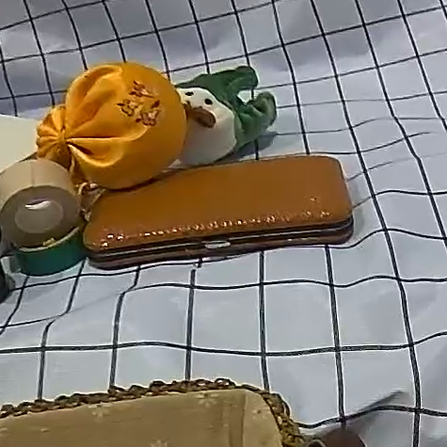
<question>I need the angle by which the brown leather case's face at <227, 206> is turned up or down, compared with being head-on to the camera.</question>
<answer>56 degrees up</answer>
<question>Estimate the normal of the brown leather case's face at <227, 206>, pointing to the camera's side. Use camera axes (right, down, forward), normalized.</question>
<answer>x=-0.13, y=-0.81, z=-0.57</answer>
